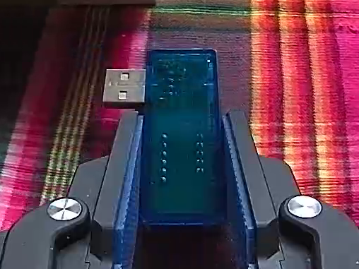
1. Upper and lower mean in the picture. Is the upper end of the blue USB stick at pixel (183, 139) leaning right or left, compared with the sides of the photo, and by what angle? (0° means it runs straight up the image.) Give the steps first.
Ends: upper (177, 48); lower (188, 228)
Result: left by 4°
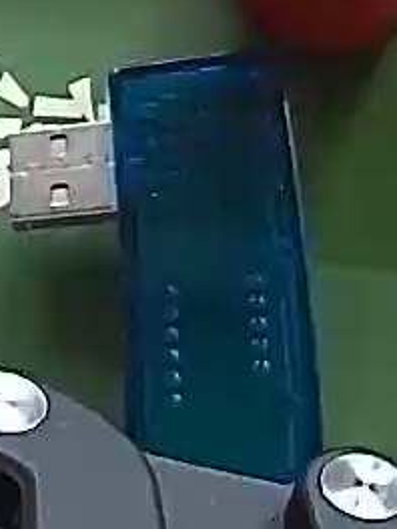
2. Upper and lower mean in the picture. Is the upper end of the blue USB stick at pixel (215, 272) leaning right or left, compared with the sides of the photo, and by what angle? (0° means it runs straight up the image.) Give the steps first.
Ends: upper (199, 51); lower (218, 493)
Result: left by 2°
